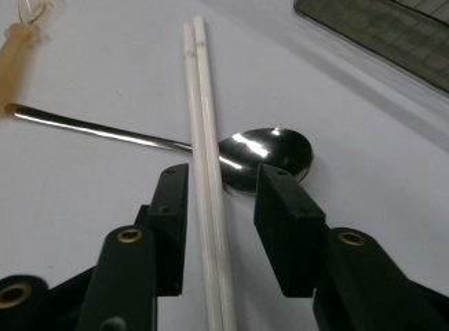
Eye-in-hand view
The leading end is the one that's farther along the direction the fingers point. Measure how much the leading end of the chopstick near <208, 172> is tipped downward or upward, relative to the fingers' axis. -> Up by 43°.
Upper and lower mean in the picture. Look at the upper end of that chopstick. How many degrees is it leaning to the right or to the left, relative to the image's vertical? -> Left by 5°.
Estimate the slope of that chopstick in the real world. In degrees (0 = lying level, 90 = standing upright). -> 0°.
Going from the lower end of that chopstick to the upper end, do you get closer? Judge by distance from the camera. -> No.
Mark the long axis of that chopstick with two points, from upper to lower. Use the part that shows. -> <193, 17> and <223, 330>
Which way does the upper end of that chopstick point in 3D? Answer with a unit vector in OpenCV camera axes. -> x=-0.11, y=-0.87, z=0.48
